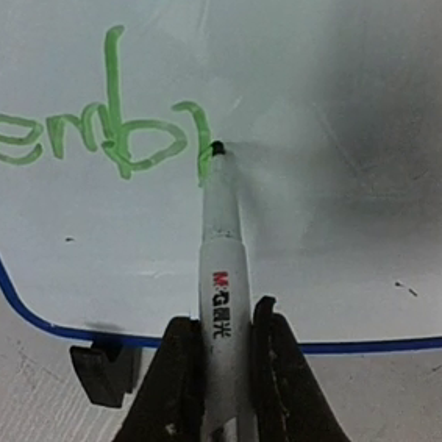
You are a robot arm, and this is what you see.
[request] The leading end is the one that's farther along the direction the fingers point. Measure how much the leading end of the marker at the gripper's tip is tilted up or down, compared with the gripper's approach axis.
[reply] Down by 1 deg.
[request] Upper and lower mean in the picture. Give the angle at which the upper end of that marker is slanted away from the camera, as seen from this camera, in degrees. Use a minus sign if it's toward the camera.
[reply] 46
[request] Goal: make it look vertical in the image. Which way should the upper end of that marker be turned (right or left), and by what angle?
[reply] Turn it right by 2 deg.
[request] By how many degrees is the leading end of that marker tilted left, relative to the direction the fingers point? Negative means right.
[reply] 1
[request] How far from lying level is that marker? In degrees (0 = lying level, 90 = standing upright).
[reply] 32 deg.
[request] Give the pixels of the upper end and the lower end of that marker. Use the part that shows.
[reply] [220, 141] and [228, 441]
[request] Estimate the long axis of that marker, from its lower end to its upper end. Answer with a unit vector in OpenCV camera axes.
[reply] (-0.01, -0.65, 0.76)
